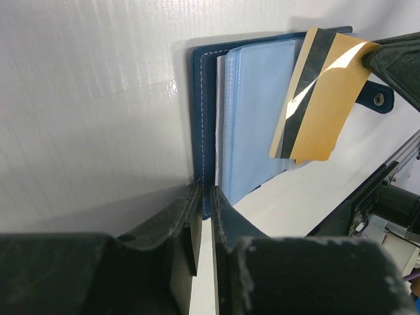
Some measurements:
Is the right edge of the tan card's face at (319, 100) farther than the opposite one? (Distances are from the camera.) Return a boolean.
True
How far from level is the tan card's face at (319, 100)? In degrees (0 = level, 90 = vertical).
22 deg.
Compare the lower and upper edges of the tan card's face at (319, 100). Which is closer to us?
The upper edge.
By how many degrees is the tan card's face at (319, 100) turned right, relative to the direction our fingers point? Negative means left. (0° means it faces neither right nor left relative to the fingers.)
20
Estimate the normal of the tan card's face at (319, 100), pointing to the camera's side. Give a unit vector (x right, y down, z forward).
x=0.30, y=0.48, z=-0.82
